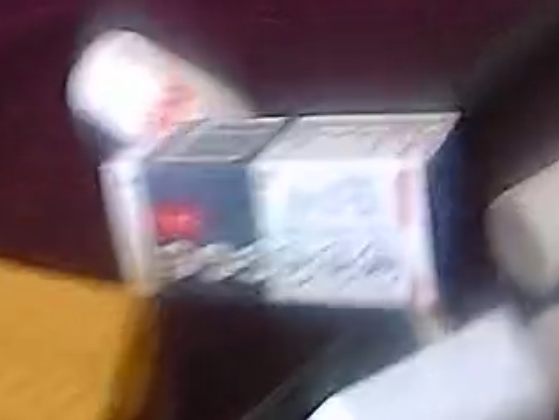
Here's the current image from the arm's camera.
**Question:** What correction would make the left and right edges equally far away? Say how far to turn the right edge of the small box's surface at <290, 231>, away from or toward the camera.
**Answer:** turn it 16 deg away from the camera

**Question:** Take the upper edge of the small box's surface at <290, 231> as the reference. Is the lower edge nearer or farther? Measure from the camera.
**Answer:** farther

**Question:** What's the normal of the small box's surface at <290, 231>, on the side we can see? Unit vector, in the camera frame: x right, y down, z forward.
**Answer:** [-0.26, 0.40, -0.88]

